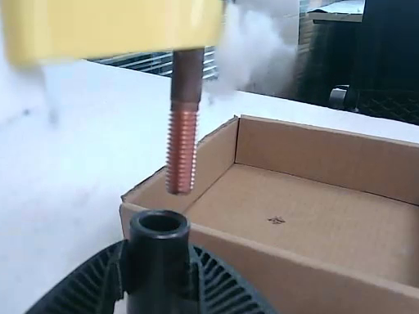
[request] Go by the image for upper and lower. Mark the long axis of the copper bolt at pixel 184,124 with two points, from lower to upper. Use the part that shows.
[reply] 179,194 and 190,47
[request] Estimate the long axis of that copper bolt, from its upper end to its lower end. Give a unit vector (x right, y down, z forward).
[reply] [-0.10, 0.96, 0.26]
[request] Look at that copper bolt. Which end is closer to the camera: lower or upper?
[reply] upper
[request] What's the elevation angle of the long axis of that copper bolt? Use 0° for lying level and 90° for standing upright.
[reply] 76°
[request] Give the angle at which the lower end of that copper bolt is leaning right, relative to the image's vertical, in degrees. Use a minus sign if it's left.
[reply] -4
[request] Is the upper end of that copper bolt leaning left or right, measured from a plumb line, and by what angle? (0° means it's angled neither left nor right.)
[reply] 4° right
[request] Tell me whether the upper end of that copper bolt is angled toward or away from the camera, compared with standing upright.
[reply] away
